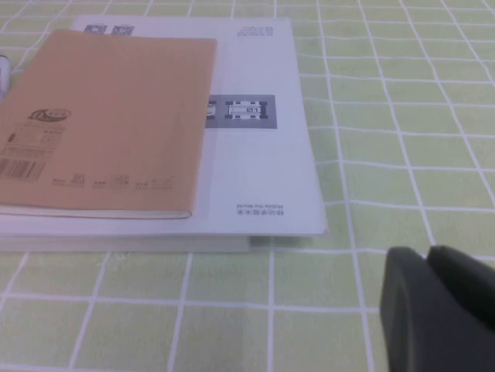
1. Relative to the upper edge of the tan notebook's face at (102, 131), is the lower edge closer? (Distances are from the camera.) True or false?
True.
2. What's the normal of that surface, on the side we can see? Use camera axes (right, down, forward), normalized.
x=0.05, y=-0.72, z=-0.69
